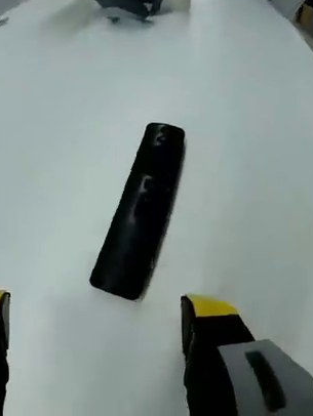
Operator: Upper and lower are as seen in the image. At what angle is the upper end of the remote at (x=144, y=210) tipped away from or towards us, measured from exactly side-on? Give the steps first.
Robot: Ends: upper (x=168, y=124); lower (x=114, y=295)
Axis, lower to upper (right, down, forward): [0.26, -0.90, 0.34]
Result: away by 22 degrees
